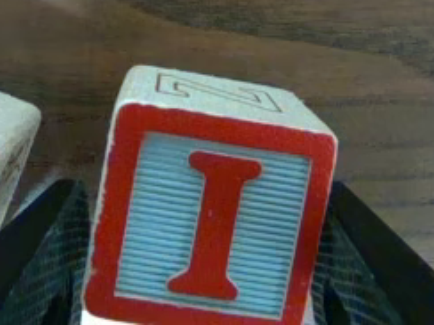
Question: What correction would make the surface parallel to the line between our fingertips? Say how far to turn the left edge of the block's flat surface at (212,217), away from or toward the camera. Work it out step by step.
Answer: Normal (right, down, forward): [0.10, 0.23, -0.97]
Line between the fingertips: [1.00, 0.00, 0.04]
Result: turn it 3° away from the camera

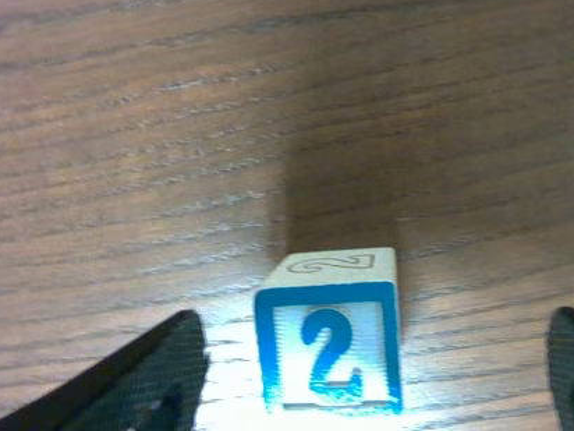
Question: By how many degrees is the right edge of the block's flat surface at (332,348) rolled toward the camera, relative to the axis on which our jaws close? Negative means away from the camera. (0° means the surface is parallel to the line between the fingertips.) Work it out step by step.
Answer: Normal (right, down, forward): [-0.23, 0.16, -0.96]
Line between the fingertips: [0.98, 0.01, -0.19]
Result: 3

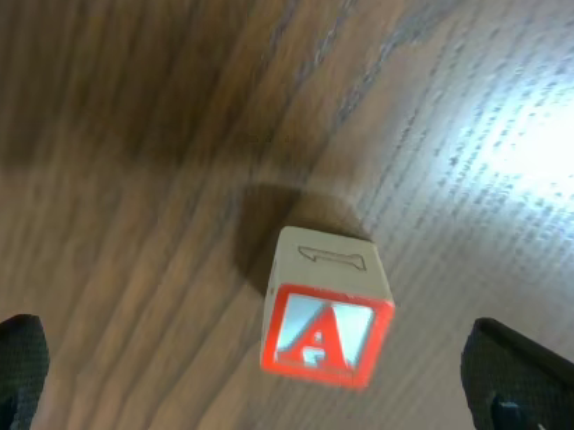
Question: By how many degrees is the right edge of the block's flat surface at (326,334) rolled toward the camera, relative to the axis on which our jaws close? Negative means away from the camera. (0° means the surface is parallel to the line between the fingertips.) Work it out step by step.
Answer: Normal (right, down, forward): [-0.01, 0.40, -0.92]
Line between the fingertips: [1.00, 0.01, 0.08]
Result: 5

